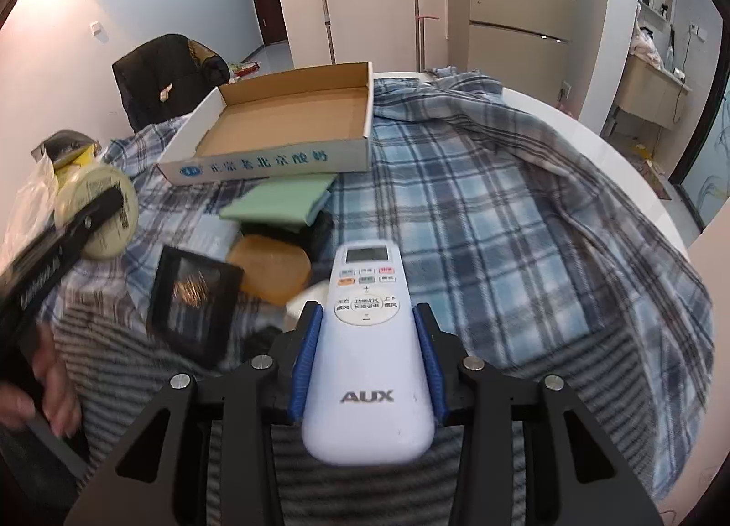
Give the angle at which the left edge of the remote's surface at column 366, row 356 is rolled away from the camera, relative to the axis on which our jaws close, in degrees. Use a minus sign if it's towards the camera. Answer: 4
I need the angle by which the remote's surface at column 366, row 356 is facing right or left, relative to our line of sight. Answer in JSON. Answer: {"direction": "left", "degrees": 5}
